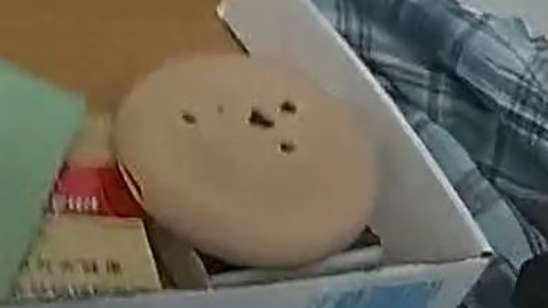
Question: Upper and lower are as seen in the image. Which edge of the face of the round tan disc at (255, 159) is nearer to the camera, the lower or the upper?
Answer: Lower.

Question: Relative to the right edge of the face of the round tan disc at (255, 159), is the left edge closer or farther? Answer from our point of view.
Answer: Closer.

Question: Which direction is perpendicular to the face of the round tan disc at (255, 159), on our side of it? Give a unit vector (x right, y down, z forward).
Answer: x=0.35, y=-0.69, z=-0.64

